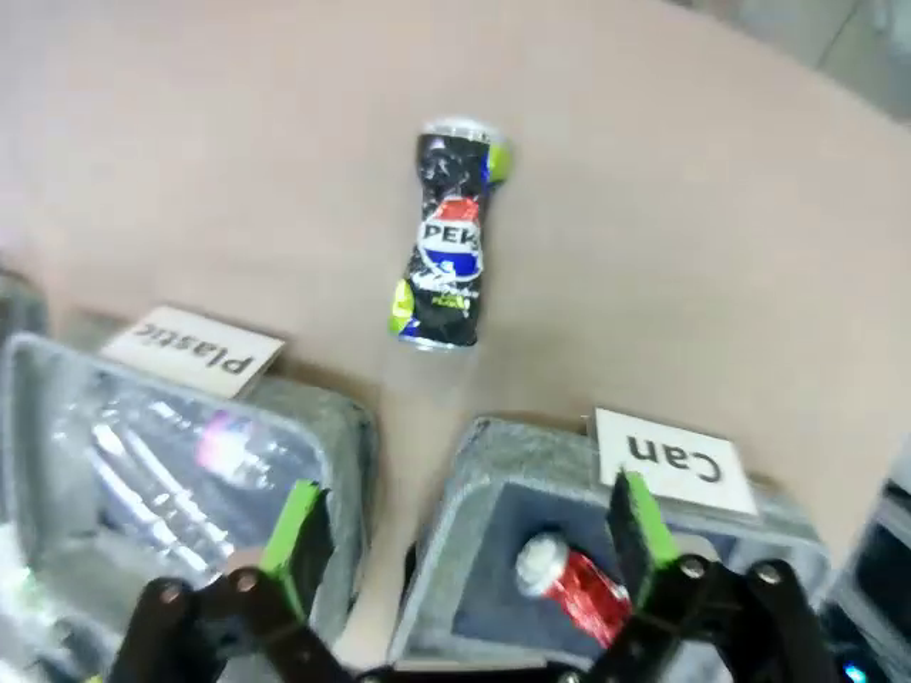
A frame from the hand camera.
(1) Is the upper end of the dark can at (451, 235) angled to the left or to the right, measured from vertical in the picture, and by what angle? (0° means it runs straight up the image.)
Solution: right by 9°
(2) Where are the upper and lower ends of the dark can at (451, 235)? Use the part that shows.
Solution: (469, 118) and (434, 352)
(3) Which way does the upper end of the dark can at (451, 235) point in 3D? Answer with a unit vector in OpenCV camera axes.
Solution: x=0.15, y=-0.97, z=-0.19
